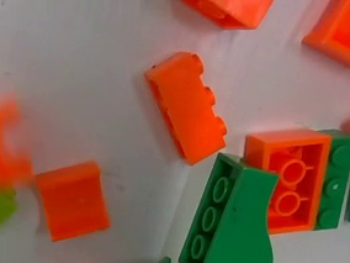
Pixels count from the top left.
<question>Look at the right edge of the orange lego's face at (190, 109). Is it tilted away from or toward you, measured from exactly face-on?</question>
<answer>away from me</answer>
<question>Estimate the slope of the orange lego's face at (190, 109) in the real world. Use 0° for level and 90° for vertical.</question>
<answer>4 degrees</answer>
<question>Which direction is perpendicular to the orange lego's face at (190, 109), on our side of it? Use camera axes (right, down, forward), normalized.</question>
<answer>x=0.24, y=0.17, z=-0.96</answer>
